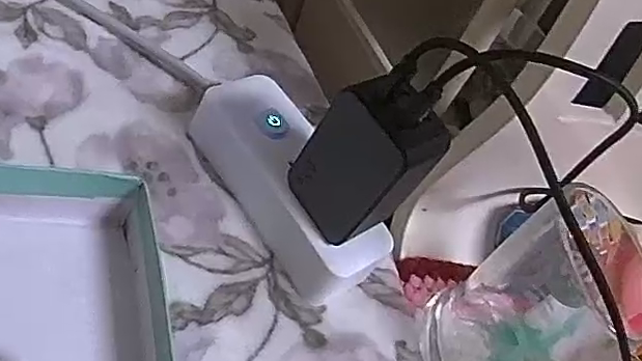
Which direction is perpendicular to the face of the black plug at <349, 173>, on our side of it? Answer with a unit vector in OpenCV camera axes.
[-0.65, 0.31, -0.70]
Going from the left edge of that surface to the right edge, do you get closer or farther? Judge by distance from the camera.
closer
